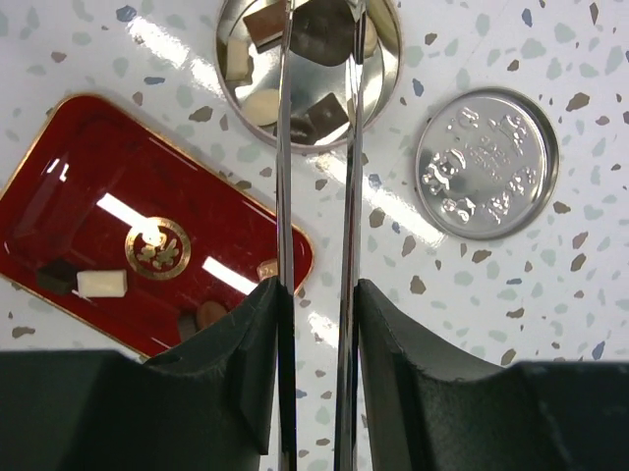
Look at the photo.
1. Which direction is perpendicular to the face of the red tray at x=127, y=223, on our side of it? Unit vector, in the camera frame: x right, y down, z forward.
x=0.10, y=0.14, z=-0.99
